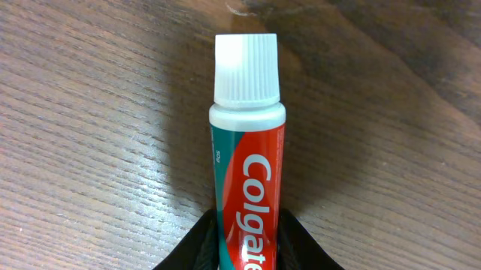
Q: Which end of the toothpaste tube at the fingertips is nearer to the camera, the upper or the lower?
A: the upper end
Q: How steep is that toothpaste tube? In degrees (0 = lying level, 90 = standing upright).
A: 3 deg
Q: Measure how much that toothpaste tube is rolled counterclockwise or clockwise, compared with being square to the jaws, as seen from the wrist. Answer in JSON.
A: {"direction": "none", "degrees": 0}
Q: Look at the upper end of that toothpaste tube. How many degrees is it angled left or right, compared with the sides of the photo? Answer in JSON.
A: {"direction": "right", "degrees": 1}
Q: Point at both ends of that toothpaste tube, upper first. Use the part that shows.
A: x=248, y=34 and x=246, y=269
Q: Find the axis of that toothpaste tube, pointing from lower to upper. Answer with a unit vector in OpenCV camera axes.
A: [0.00, -0.96, -0.27]
